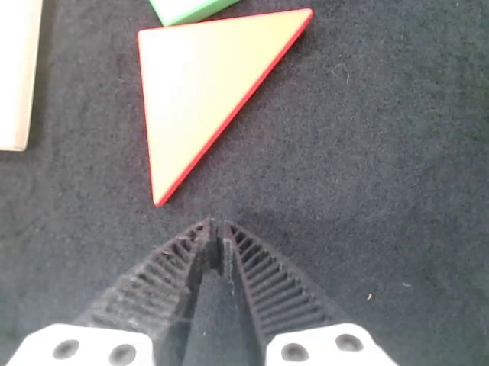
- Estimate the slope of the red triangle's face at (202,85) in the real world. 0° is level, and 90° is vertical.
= 0°.
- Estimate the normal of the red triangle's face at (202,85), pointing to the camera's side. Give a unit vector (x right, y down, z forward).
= x=-0.02, y=-0.02, z=-1.00
